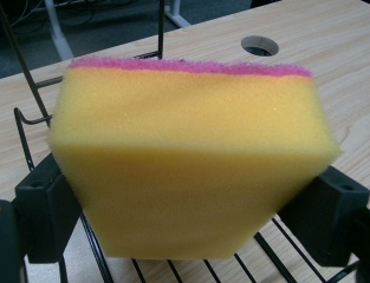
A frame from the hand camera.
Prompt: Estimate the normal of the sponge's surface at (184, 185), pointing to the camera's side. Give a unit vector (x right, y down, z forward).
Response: (0.06, 0.80, -0.60)

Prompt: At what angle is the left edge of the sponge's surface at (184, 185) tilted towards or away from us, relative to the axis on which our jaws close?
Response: 1° away

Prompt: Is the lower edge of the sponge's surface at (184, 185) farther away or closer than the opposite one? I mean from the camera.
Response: farther away

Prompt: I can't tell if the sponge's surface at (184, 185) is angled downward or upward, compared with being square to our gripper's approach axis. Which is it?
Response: down

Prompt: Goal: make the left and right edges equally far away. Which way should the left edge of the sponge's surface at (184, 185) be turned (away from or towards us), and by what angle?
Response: turn it 7° away from us

